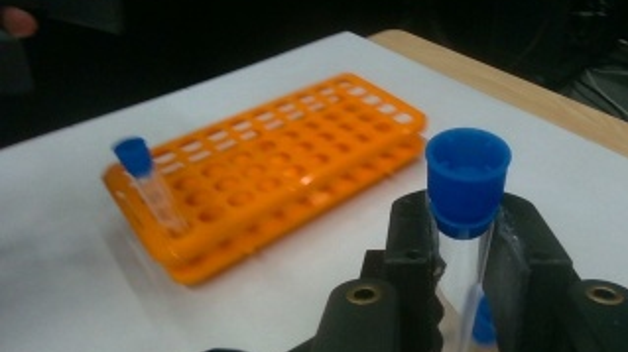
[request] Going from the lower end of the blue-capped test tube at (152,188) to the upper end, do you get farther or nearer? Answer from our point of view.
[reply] Nearer.
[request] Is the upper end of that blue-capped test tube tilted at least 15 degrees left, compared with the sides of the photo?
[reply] Yep.
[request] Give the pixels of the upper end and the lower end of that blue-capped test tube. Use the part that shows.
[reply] (125,139) and (177,234)
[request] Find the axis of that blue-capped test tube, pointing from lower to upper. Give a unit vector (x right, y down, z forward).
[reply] x=-0.08, y=-0.70, z=-0.71
